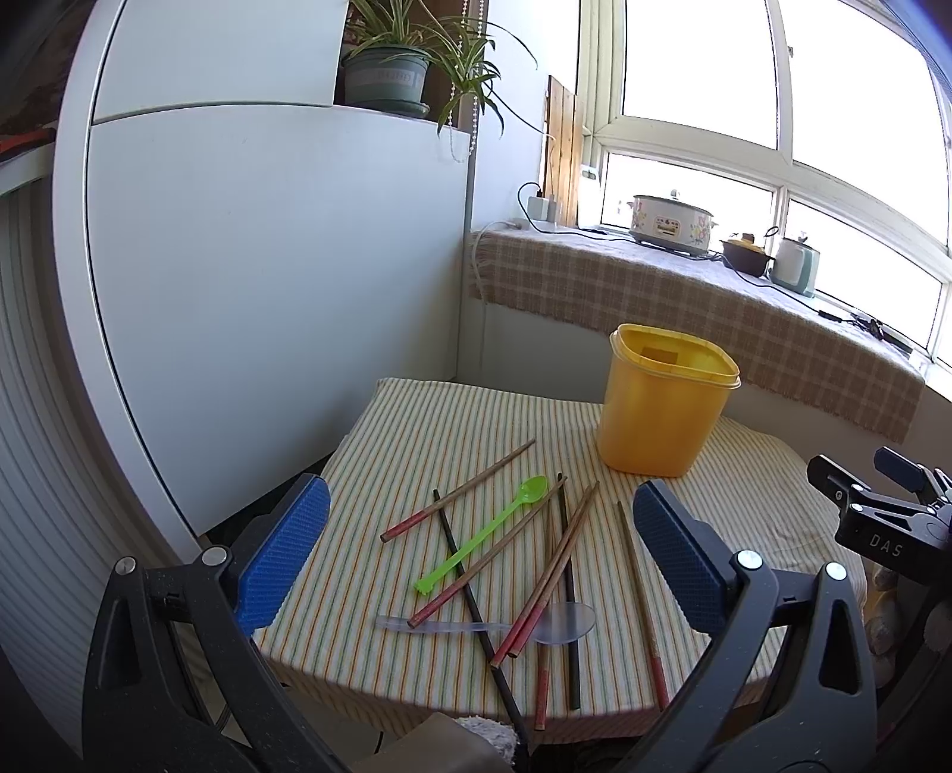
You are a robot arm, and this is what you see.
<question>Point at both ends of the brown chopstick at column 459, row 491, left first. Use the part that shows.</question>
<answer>column 381, row 540 and column 535, row 440</answer>
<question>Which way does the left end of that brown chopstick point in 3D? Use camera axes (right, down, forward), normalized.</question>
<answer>[-0.66, 0.27, -0.70]</answer>
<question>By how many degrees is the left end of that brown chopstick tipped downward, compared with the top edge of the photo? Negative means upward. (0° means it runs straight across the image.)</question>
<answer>33</answer>
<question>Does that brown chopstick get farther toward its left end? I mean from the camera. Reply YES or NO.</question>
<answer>NO</answer>
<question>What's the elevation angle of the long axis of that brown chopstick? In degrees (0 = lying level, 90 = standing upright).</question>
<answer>4°</answer>
